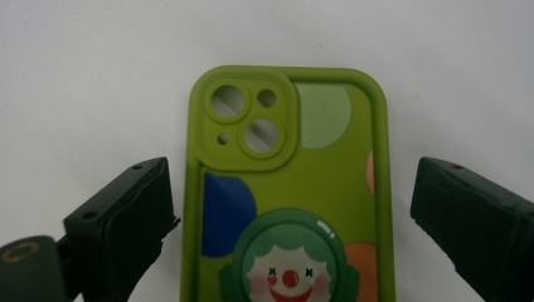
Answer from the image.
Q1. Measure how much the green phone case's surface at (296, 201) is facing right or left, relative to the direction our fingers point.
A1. Right by 1 degree

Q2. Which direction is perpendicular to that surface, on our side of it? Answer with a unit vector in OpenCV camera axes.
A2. [0.03, -0.09, -1.00]

